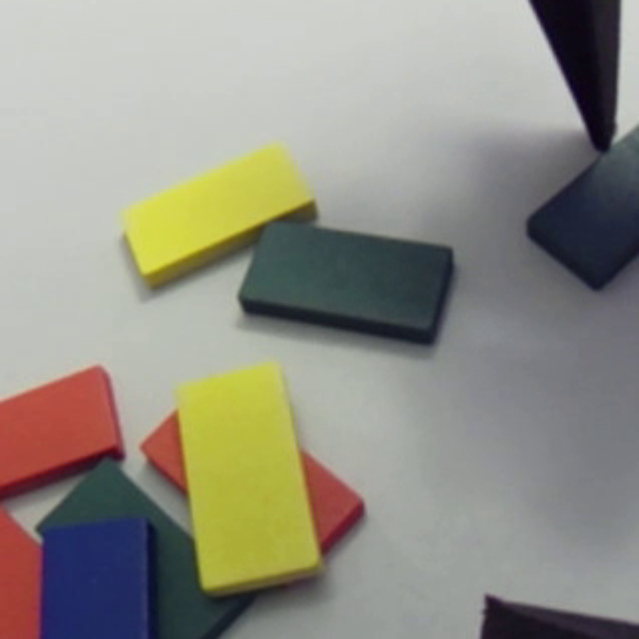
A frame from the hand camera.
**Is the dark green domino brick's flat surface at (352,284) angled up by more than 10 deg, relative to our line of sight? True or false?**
True

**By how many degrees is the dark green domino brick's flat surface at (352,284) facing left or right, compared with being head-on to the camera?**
8 deg left

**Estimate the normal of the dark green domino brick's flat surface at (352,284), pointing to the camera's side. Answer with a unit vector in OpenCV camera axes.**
[-0.15, -0.52, -0.84]

